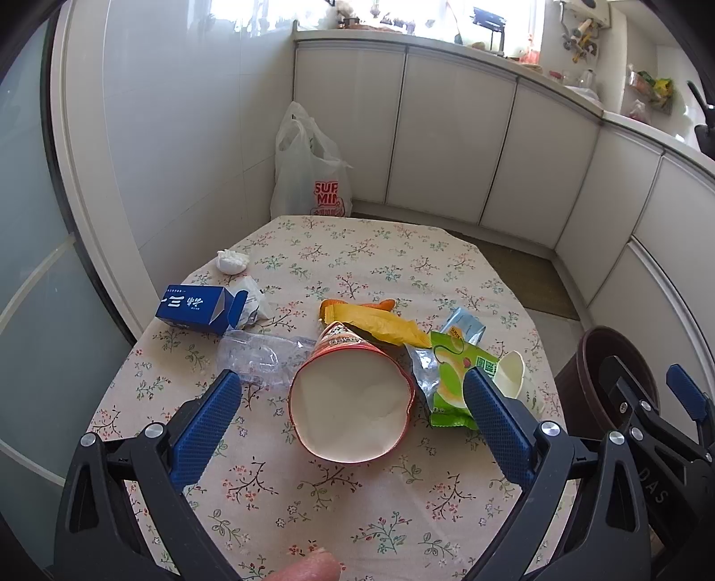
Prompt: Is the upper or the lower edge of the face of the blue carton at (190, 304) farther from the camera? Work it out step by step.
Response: Normal (right, down, forward): x=-0.06, y=-0.58, z=-0.81
Result: upper

